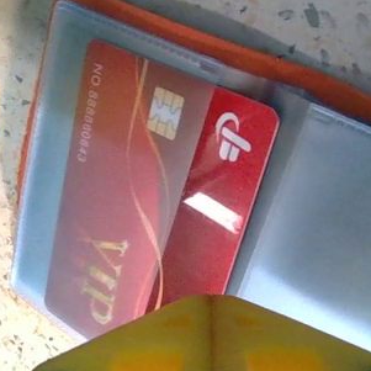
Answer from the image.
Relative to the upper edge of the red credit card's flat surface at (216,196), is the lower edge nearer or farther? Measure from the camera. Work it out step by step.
Normal (right, down, forward): x=-0.51, y=0.25, z=-0.82
Result: Farther

